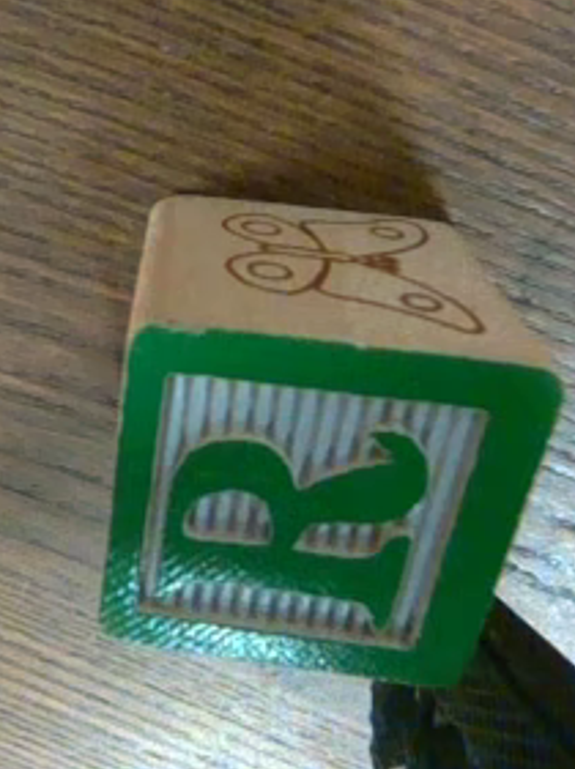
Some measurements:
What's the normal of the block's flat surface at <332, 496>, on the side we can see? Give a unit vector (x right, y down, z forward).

x=0.11, y=0.43, z=-0.90

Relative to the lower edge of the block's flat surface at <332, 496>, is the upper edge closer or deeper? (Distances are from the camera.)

closer

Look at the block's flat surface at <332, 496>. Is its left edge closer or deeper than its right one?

closer

